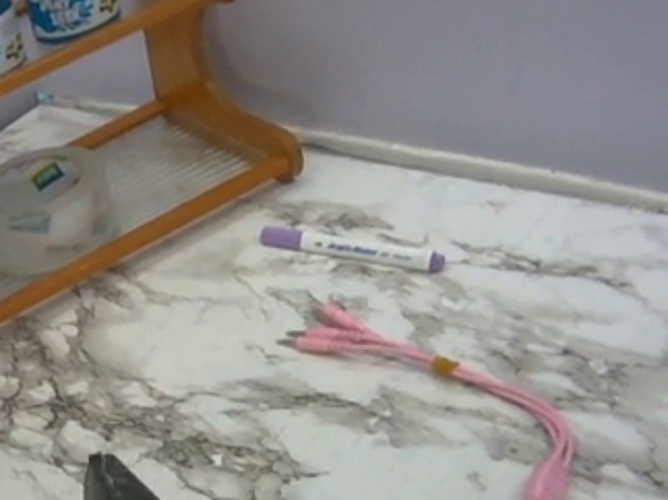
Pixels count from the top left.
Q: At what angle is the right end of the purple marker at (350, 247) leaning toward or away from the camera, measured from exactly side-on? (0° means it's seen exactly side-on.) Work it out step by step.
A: Ends: right (446, 262); left (260, 234)
Axis, left to right (right, down, forward): [0.93, 0.18, -0.33]
Result: toward by 18 degrees
